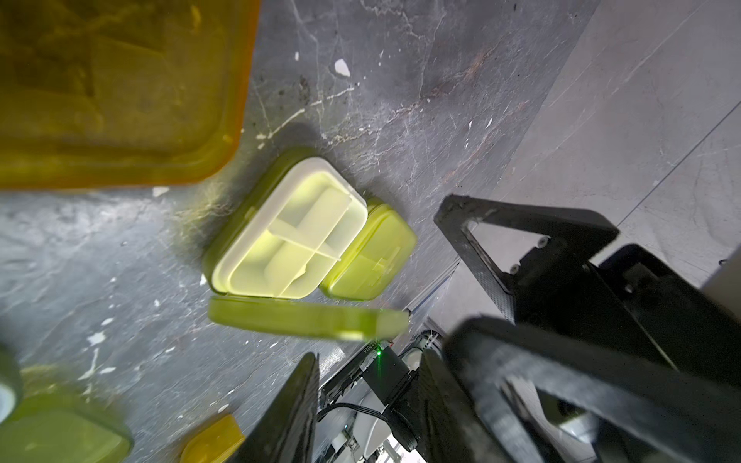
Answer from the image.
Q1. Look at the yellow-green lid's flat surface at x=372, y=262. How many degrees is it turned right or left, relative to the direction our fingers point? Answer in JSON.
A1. {"direction": "right", "degrees": 44}

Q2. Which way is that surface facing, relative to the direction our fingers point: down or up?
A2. Down

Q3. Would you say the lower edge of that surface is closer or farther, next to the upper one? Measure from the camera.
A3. Farther

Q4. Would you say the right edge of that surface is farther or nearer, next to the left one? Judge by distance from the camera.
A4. Farther

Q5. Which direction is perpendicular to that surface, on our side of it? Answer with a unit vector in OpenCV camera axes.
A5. x=0.67, y=0.55, z=-0.49

